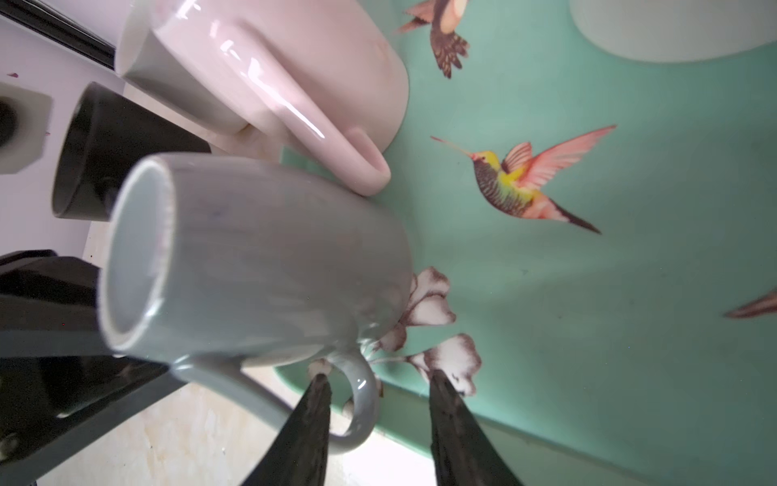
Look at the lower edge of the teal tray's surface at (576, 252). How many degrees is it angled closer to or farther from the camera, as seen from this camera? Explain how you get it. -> Normal (right, down, forward): [-0.51, -0.12, -0.85]
Result: Closer by 6 degrees
